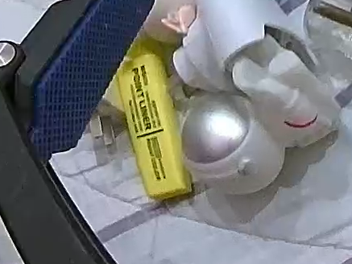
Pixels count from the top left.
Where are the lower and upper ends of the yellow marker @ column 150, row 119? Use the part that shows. column 168, row 198 and column 137, row 38
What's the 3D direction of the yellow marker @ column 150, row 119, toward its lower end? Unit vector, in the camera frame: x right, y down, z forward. (0.16, 0.93, -0.34)
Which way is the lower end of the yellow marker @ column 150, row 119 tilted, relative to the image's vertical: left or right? Right.
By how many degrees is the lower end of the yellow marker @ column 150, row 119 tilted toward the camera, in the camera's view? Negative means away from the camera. 22
